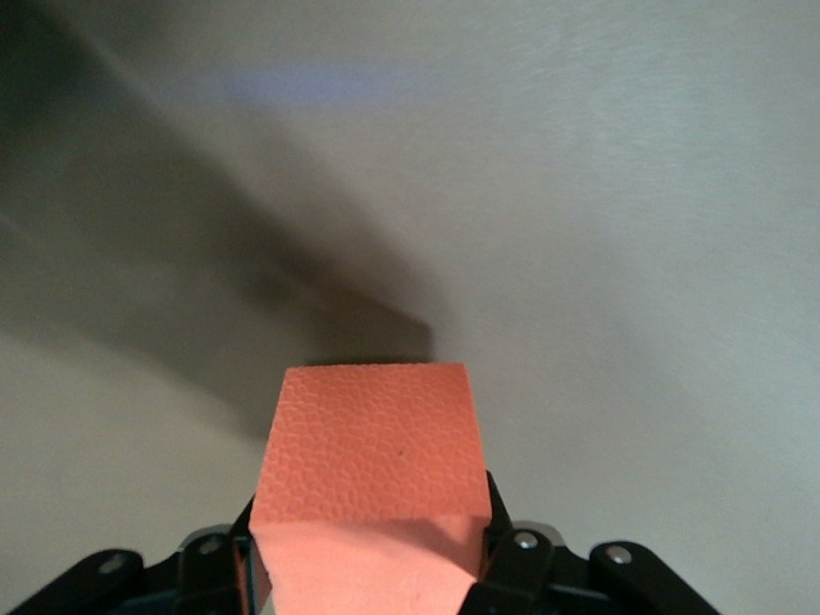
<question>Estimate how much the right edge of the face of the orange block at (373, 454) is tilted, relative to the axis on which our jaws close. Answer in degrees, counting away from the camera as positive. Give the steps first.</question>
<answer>Normal (right, down, forward): [0.02, -0.79, -0.61]
Line between the fingertips: [1.00, -0.01, 0.00]
Result: 2</answer>
